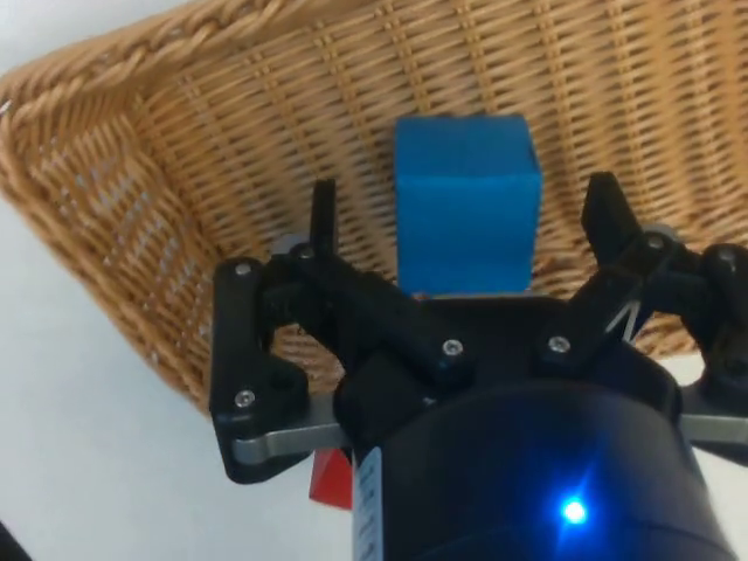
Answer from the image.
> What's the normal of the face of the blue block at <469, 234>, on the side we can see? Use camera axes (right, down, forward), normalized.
x=-0.08, y=0.62, z=-0.78
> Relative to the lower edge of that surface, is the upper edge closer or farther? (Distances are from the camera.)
Closer.
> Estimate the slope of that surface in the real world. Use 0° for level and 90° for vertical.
3 degrees.
